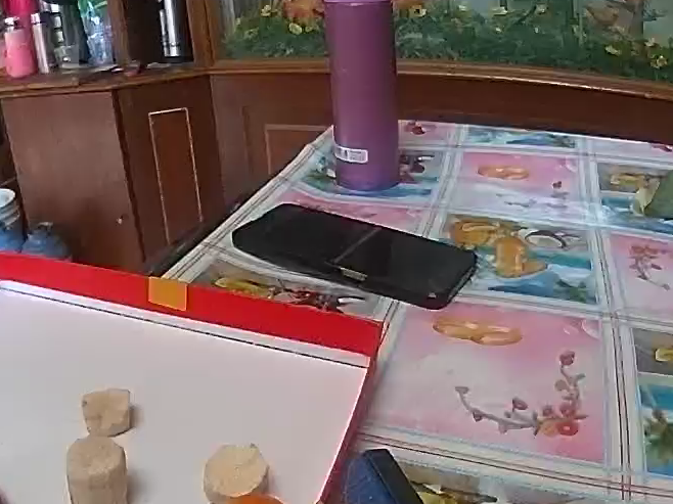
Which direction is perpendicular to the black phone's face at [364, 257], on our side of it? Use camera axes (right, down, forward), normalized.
[0.03, -0.88, -0.47]
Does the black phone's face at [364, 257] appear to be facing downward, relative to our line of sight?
No.
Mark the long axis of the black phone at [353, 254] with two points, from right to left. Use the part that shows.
[470, 289] and [235, 220]
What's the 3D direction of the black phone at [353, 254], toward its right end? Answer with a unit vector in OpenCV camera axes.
[0.87, 0.25, -0.43]
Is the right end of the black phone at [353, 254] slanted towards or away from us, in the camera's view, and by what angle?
25 degrees towards.
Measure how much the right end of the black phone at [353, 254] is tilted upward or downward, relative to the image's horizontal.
16 degrees down.
